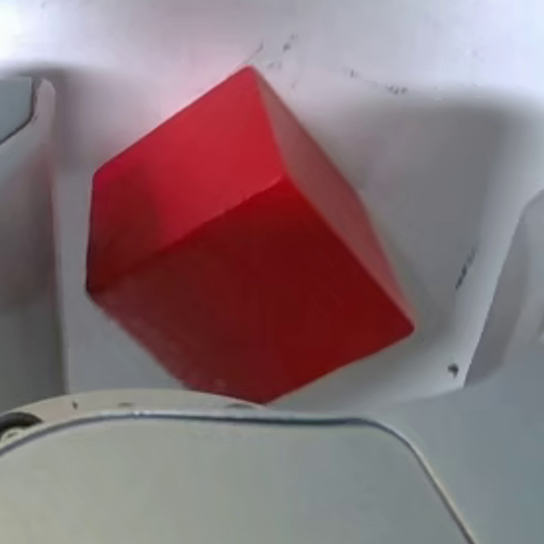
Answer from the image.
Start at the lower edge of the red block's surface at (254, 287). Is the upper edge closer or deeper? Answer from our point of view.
closer
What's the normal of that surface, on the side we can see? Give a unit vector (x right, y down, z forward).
[0.11, 0.59, -0.80]
